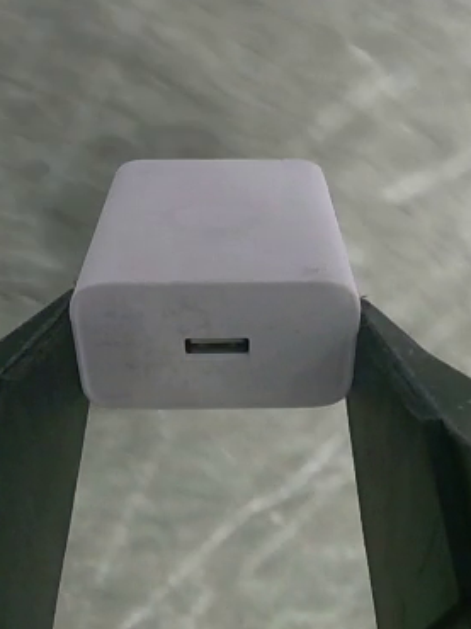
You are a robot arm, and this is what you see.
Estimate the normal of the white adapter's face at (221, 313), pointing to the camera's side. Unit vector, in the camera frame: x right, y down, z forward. (0.01, 0.57, -0.82)
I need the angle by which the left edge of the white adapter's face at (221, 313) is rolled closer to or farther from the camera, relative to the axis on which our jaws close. 3° closer to the camera
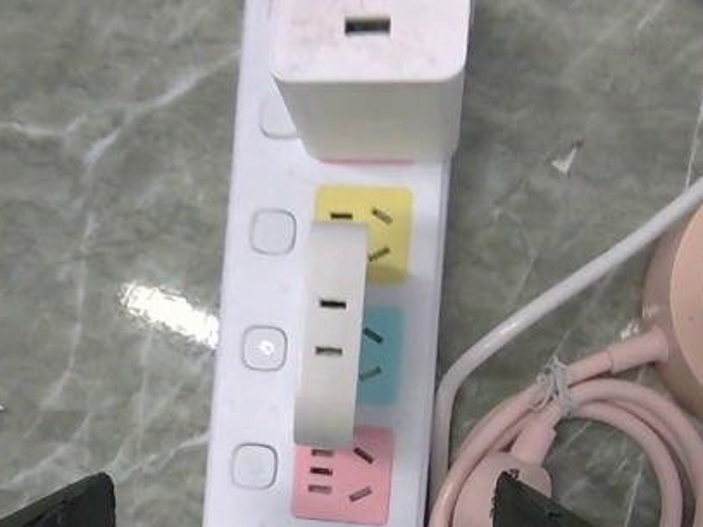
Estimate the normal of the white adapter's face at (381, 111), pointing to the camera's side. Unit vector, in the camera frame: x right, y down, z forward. (-0.08, 0.96, -0.27)
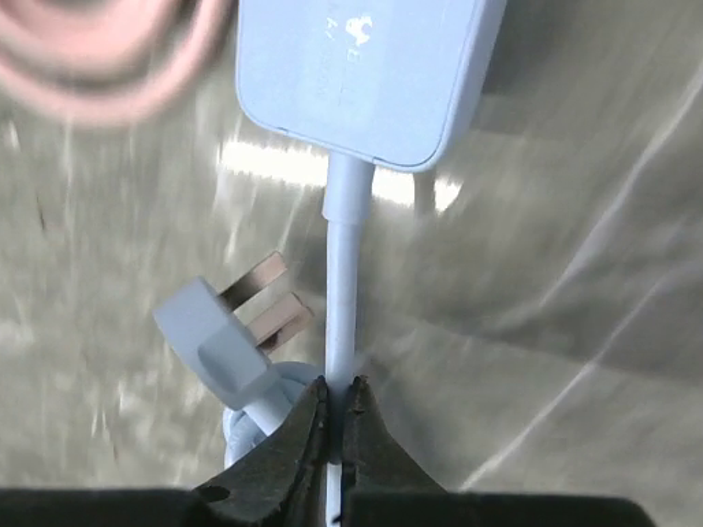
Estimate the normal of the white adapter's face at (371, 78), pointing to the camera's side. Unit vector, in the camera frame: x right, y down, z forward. (-0.40, 0.36, -0.84)
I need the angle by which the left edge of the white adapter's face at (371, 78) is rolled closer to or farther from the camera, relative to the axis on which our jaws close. 22° farther from the camera
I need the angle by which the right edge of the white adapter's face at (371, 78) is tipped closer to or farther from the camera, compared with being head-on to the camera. 22° closer to the camera
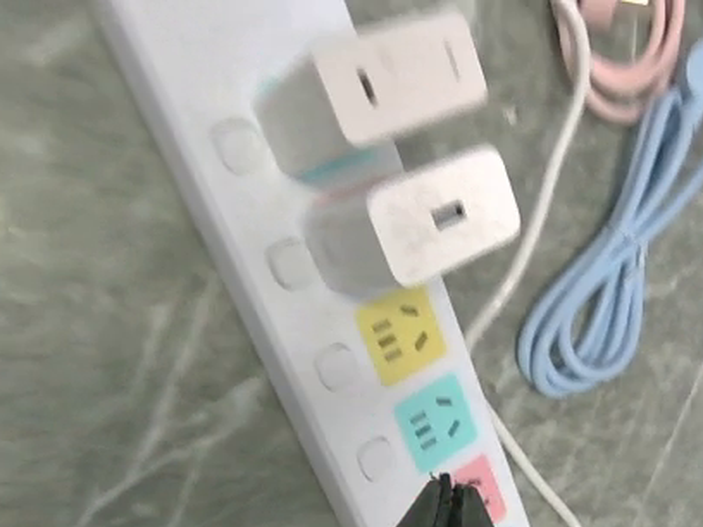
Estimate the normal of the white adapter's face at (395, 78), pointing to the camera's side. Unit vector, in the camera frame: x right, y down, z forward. (0.34, -0.08, -0.94)
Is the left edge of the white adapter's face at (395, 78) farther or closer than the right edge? closer
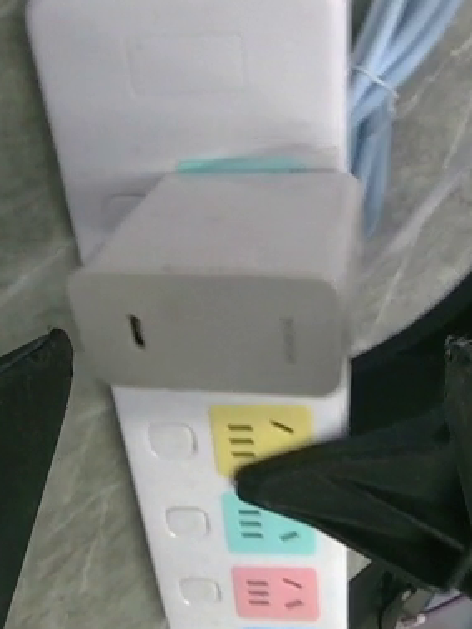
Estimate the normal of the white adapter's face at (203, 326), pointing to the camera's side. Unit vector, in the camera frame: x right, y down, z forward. (-0.14, 0.53, -0.84)
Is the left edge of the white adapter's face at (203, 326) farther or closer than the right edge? farther
